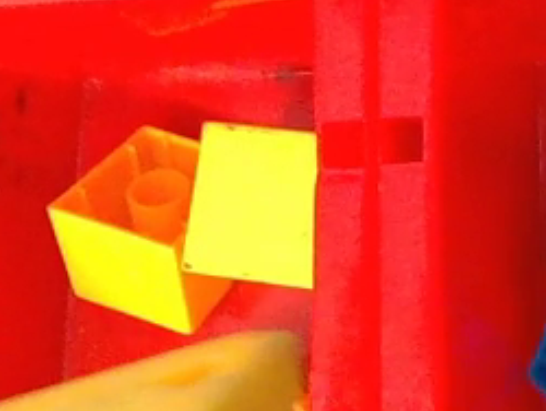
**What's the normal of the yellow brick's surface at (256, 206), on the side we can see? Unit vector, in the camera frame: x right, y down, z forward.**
x=-0.46, y=0.01, z=-0.89

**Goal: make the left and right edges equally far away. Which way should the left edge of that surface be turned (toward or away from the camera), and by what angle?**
turn it 28° toward the camera

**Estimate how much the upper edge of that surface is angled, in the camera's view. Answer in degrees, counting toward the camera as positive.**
1

